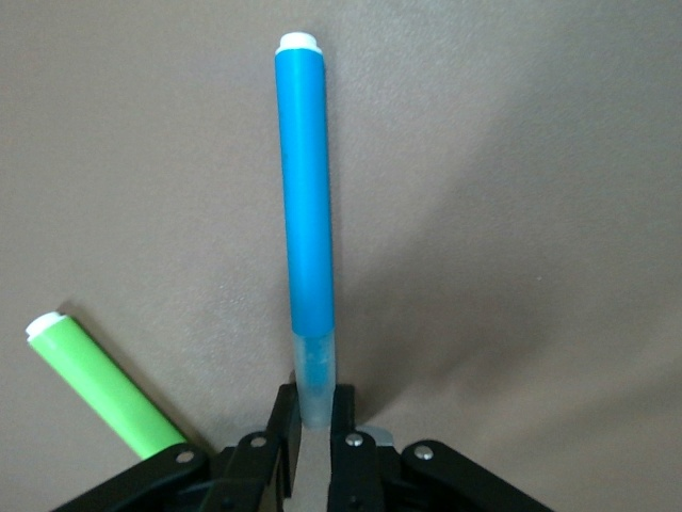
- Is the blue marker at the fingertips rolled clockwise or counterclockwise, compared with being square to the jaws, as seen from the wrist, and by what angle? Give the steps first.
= Ends: lower <317, 427>; upper <299, 32>
Axis, upper to lower (right, down, forward): x=0.03, y=0.98, z=0.20
Fingers: x=0.00, y=-0.11, z=0.99
Result: 1 deg counterclockwise
